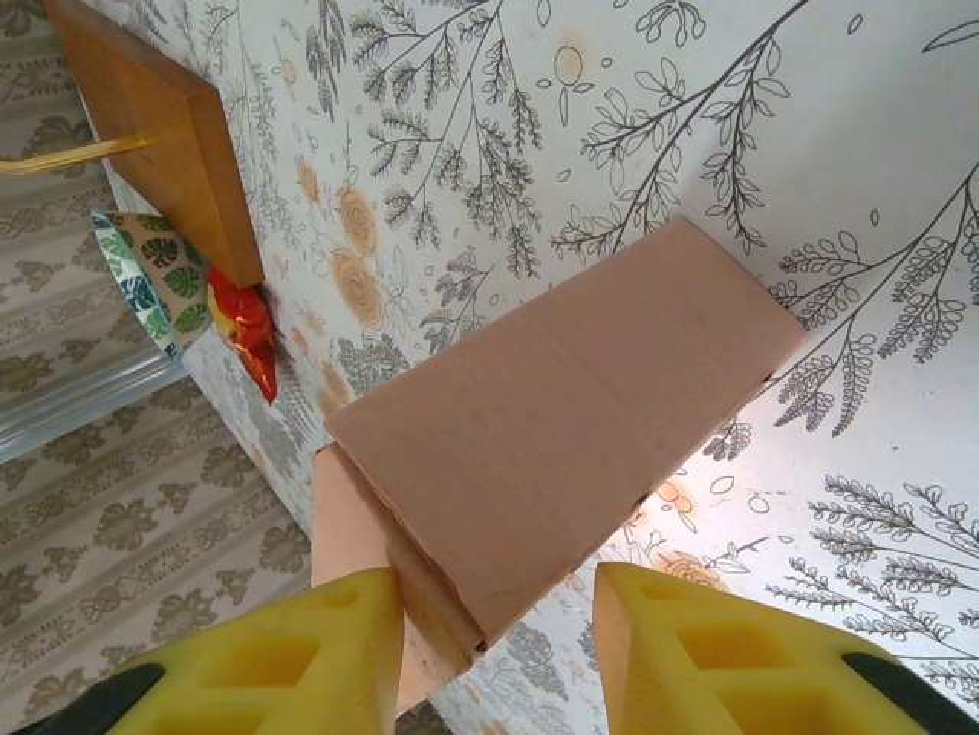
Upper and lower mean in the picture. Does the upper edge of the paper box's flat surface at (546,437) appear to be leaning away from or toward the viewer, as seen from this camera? Away
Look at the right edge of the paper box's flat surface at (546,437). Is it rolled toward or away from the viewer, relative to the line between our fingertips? Away
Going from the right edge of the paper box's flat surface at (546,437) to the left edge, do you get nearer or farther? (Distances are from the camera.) Nearer
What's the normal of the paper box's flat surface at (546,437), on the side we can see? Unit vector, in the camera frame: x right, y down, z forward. (0.24, -0.53, -0.82)
